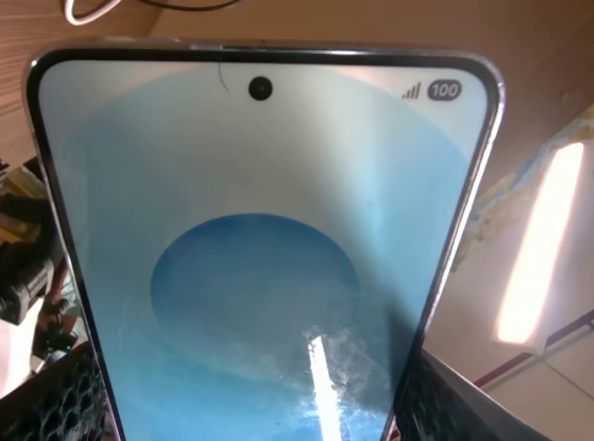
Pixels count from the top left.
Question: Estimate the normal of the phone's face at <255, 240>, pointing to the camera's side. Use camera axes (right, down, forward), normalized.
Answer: x=0.07, y=0.44, z=-0.89

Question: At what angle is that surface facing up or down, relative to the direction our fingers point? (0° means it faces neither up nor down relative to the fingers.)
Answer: 0 degrees

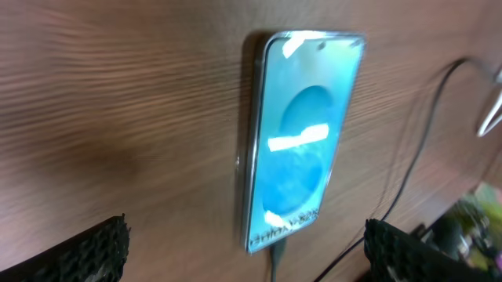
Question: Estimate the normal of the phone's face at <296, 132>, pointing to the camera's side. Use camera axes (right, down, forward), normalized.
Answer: x=0.52, y=0.44, z=-0.73

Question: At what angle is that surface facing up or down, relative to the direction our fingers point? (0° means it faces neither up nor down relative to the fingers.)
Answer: Down by 5 degrees

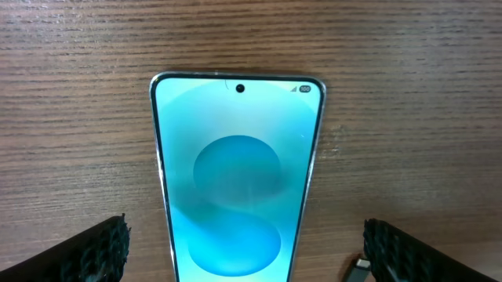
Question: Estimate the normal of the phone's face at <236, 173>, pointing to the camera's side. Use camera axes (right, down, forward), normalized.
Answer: x=0.08, y=0.44, z=-0.89

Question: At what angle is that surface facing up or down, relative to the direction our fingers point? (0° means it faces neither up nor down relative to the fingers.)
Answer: 0 degrees

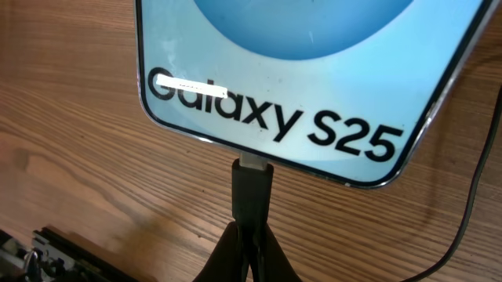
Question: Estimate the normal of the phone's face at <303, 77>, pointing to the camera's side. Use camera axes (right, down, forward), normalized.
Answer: x=-0.31, y=0.34, z=-0.89

